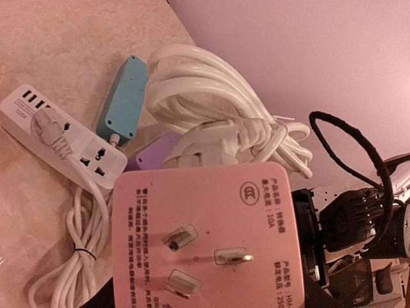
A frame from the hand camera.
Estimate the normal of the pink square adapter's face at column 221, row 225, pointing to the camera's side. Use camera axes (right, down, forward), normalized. [-0.01, -0.39, -0.92]
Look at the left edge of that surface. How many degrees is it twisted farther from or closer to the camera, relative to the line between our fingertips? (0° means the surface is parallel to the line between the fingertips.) 0 degrees
